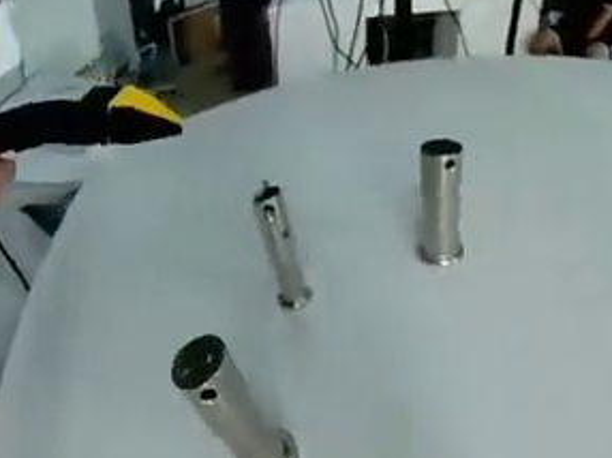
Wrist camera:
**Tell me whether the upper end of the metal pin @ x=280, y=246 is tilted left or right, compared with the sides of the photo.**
Left.

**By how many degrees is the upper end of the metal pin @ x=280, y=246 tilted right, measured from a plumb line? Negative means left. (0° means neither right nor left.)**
0

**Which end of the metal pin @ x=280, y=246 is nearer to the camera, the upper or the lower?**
The upper end.

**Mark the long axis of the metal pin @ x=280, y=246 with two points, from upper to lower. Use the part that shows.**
x=264, y=183 and x=299, y=308

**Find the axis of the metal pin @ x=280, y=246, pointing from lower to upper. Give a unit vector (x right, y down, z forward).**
(-0.21, -0.81, -0.55)

